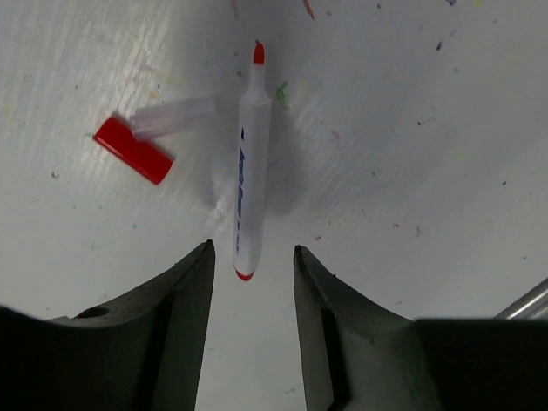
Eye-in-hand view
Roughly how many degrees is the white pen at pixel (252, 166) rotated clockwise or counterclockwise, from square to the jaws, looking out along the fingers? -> CW by 4°
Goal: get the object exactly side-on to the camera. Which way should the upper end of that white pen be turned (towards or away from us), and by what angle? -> Turn it away from us by 27°
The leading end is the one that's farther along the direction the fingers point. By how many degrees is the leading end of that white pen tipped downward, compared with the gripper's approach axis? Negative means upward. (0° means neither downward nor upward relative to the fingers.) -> -71
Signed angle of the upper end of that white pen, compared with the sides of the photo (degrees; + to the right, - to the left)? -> 3
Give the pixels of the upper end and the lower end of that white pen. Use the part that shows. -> (259, 42) and (247, 280)
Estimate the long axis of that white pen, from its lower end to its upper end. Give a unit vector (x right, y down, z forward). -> x=0.08, y=-0.86, z=-0.51
